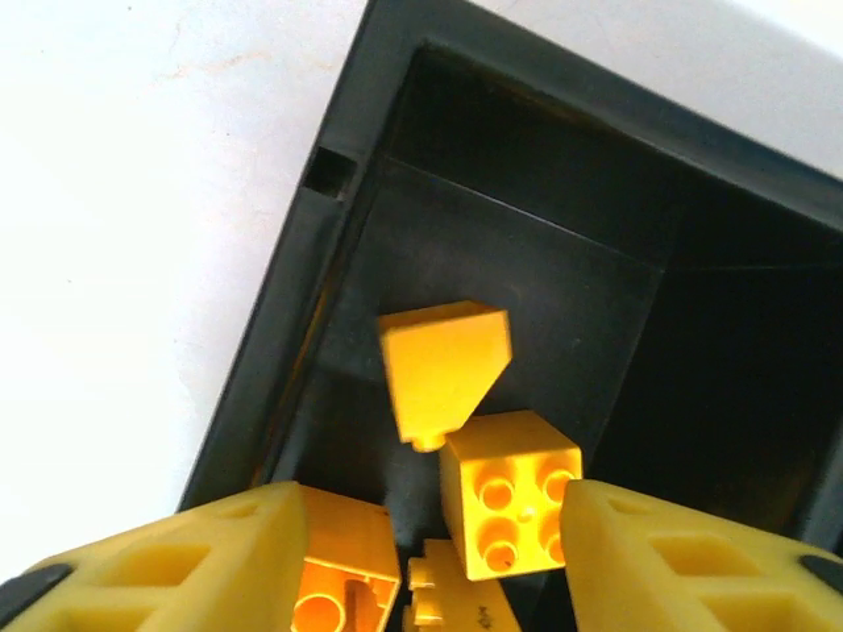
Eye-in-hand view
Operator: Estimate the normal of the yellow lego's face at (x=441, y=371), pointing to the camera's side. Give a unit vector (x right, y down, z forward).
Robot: x=0.10, y=0.09, z=-0.99
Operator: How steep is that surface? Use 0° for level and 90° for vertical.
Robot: 2°.
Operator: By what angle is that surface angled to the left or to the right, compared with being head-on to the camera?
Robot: 8° right.
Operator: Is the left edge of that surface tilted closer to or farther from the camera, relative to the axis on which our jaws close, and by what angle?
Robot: 7° closer.
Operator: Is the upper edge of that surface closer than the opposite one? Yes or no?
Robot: Yes.
